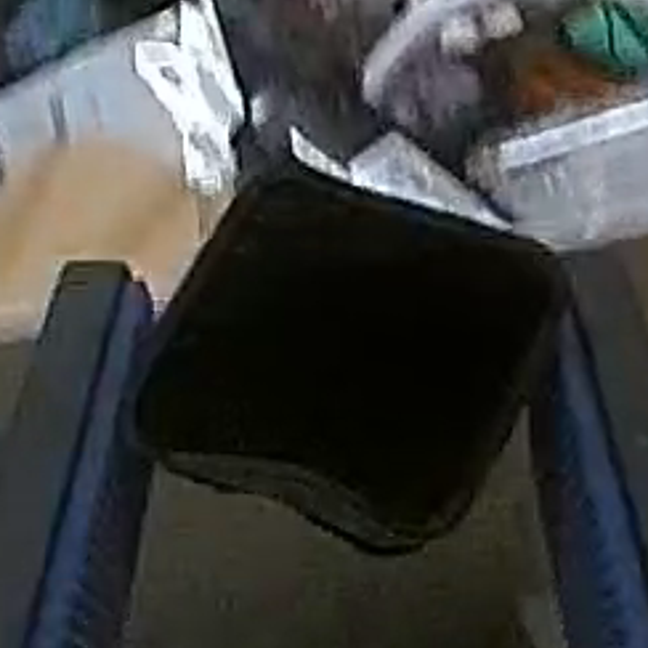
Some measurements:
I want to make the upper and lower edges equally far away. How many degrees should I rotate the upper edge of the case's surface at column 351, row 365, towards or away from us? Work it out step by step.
Normal (right, down, forward): x=-0.01, y=0.41, z=-0.91
Result: Turn it 26° away from us
